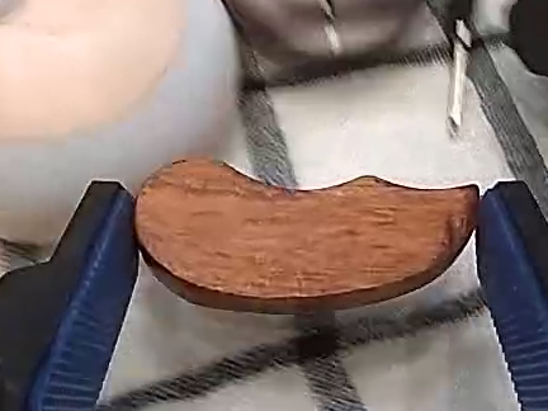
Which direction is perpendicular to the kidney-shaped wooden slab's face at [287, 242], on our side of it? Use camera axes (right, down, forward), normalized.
(0.09, -0.44, -0.90)

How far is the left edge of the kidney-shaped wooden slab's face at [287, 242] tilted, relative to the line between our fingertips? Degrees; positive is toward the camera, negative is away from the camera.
6

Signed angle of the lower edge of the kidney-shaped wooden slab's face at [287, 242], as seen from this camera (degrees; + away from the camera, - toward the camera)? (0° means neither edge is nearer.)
-23

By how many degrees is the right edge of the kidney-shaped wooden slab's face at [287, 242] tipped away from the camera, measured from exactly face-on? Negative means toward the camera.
7

